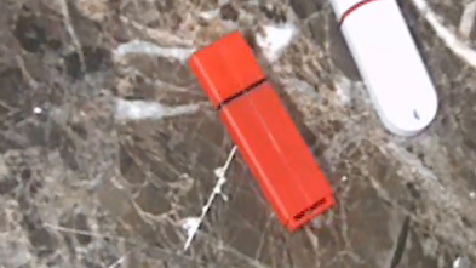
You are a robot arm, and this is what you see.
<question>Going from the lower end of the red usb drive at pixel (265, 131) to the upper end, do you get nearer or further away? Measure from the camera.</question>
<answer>Further away.</answer>
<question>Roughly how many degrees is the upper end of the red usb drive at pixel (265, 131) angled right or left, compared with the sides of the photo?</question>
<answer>Left by 30 deg.</answer>
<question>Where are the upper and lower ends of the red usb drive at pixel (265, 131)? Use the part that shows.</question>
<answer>(212, 41) and (316, 218)</answer>
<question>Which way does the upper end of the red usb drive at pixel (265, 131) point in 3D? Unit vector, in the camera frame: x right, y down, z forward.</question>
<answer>x=-0.51, y=-0.83, z=0.23</answer>
